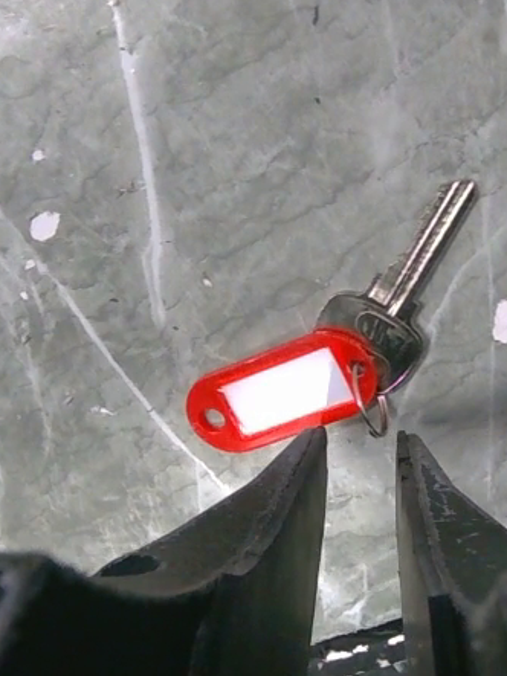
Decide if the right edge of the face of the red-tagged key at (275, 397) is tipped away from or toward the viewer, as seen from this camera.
toward the viewer

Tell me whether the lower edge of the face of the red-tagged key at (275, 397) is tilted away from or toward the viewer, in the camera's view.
away from the viewer

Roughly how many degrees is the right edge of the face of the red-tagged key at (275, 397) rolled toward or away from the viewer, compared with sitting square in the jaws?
11 deg toward the viewer

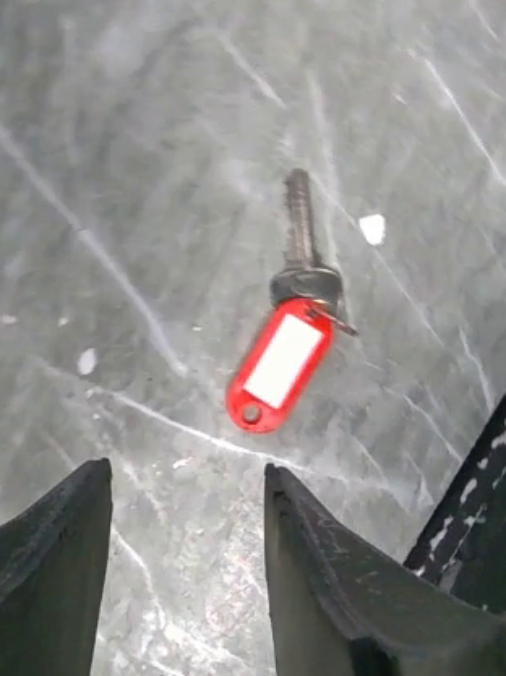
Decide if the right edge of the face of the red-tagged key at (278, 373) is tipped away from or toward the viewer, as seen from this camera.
away from the viewer

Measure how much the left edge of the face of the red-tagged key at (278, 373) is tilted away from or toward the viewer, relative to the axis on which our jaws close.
4 deg toward the viewer

